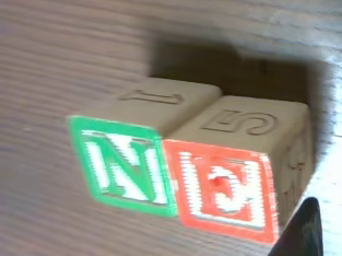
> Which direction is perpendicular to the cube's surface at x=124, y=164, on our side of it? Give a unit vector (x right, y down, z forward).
(-0.61, 0.41, -0.68)
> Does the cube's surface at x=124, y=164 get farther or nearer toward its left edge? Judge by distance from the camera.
farther
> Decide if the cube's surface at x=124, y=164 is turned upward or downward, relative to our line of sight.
down
